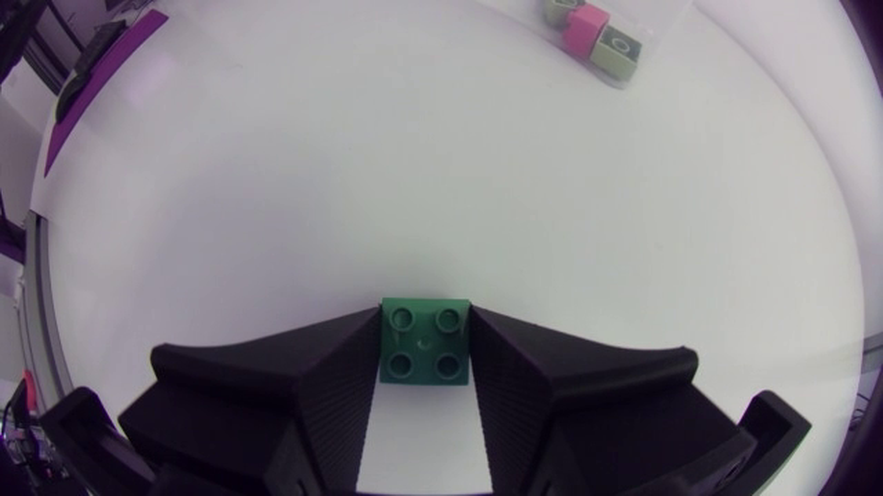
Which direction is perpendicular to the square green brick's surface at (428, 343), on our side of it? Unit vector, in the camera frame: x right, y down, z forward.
[0.01, -0.11, -0.99]
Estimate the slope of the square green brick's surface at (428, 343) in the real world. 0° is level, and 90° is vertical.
11°
